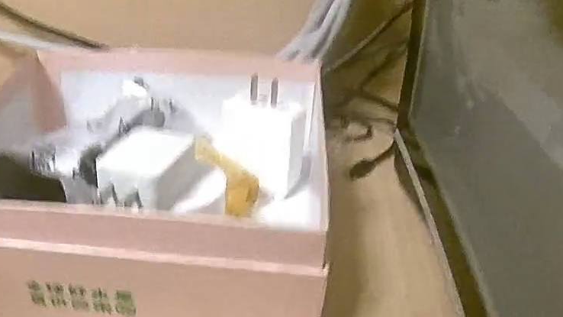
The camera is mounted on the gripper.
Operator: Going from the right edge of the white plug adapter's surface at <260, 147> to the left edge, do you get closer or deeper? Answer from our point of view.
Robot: deeper
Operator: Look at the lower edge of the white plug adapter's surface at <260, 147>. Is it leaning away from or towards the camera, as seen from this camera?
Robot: away
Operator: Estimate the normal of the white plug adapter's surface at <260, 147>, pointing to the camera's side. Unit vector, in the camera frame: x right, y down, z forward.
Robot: x=-0.27, y=0.30, z=-0.91
